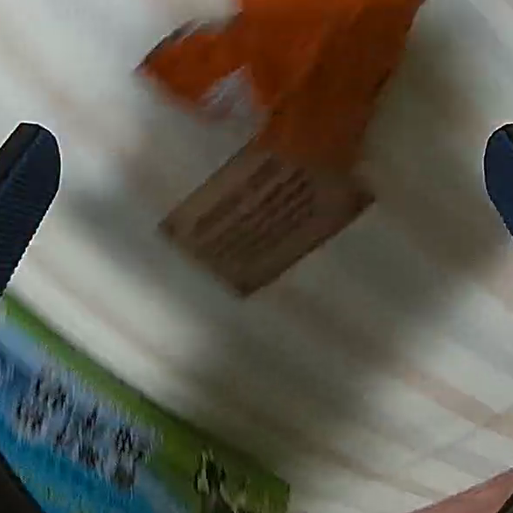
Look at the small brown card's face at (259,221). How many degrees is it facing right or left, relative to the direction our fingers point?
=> Left by 9°.
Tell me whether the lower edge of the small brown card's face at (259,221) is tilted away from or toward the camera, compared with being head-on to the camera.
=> Away from the camera.
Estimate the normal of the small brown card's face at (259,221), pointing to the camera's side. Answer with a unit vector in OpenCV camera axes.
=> [-0.17, 0.60, -0.78]
